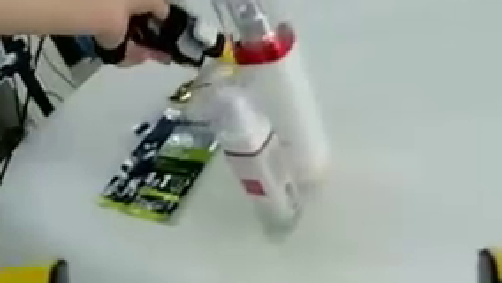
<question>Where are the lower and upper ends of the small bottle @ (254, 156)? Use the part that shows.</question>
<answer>(293, 226) and (216, 84)</answer>
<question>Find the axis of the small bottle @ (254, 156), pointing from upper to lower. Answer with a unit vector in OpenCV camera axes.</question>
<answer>x=0.41, y=0.77, z=0.48</answer>
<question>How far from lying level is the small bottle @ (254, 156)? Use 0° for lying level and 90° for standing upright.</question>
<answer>82°</answer>
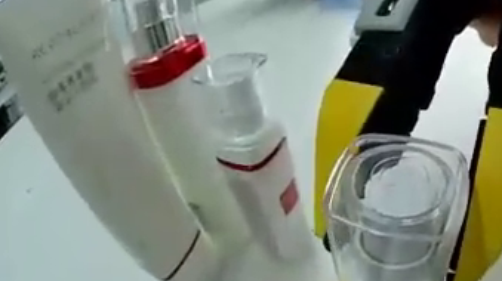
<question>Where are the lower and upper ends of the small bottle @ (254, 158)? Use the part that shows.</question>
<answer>(296, 258) and (221, 55)</answer>
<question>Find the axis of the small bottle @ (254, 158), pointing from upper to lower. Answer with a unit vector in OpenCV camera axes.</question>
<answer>x=0.31, y=0.85, z=0.44</answer>
